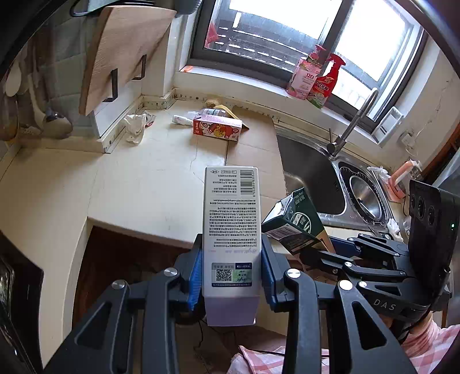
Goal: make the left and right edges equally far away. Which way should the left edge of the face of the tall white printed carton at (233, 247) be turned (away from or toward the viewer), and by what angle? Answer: turn it 3° away from the viewer
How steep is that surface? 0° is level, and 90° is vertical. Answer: 19°
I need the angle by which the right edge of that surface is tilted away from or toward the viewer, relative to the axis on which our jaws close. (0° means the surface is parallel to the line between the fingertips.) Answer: 0°
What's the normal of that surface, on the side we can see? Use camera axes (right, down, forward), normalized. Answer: (0.03, -0.39, -0.92)
